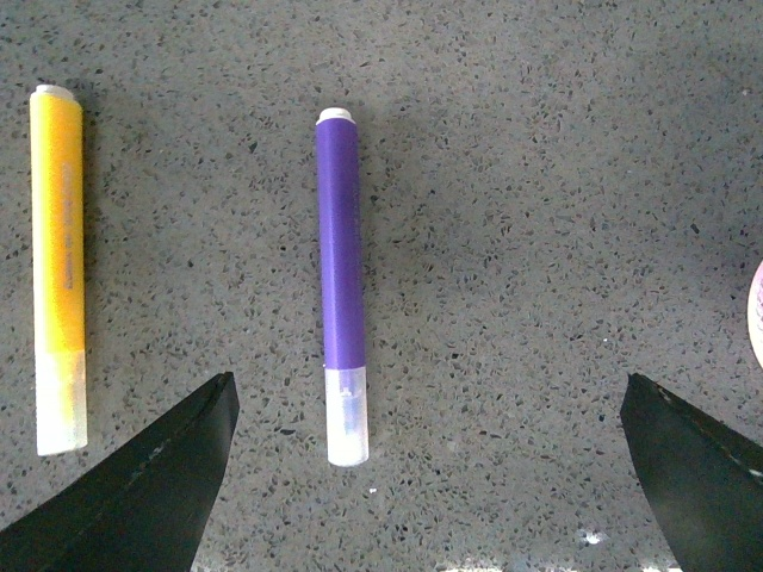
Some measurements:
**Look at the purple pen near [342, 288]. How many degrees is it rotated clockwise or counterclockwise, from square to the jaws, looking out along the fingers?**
counterclockwise by 5°

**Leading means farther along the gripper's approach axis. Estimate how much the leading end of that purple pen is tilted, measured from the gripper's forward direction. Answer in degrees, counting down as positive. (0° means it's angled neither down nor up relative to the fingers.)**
-56

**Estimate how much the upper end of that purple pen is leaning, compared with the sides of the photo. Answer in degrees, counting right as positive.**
-3

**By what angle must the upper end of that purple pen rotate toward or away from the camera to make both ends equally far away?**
turn it toward the camera by 6°

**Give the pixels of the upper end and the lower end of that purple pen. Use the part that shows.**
[334, 108] and [351, 465]

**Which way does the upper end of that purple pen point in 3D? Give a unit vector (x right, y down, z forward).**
[-0.05, -0.99, 0.09]

